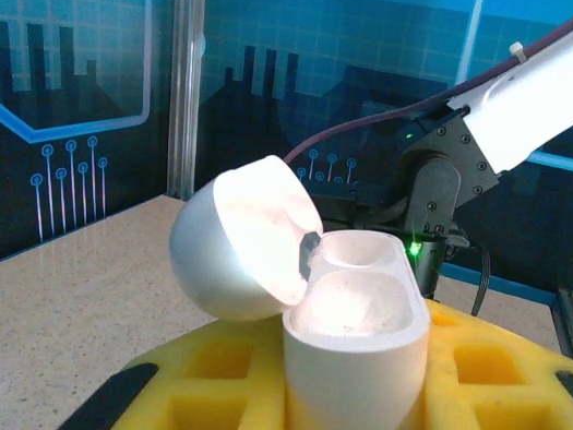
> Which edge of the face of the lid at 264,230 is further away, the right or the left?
right
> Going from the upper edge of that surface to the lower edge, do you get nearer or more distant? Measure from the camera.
nearer
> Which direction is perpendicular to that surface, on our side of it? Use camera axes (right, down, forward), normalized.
x=0.65, y=-0.55, z=-0.52
